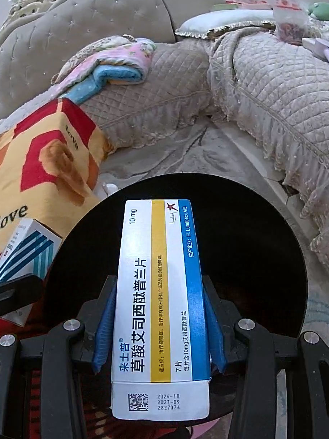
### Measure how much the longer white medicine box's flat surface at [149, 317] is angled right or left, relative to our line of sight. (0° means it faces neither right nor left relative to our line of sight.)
Left by 8 degrees.

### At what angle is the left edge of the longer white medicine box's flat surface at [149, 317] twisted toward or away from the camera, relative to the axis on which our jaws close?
Away by 6 degrees.

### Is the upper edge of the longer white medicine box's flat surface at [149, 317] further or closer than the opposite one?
Further.

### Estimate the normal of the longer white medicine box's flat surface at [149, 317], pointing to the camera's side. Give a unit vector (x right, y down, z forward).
(-0.07, -0.67, -0.74)

